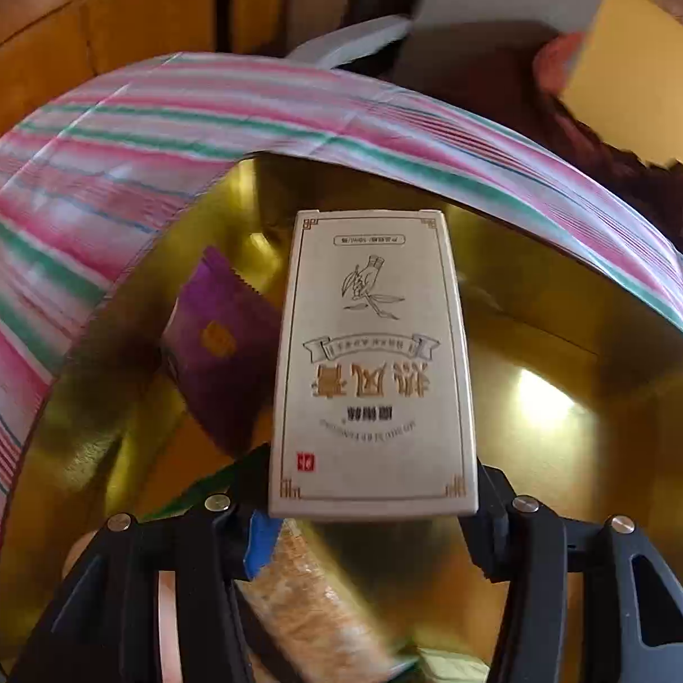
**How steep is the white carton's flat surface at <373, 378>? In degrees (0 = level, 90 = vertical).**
6°

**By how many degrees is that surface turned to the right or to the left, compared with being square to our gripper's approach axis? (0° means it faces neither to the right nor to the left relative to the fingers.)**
right by 1°

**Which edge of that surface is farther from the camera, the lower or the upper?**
upper

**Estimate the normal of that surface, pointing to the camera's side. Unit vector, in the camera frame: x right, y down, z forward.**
x=-0.05, y=-0.41, z=-0.91

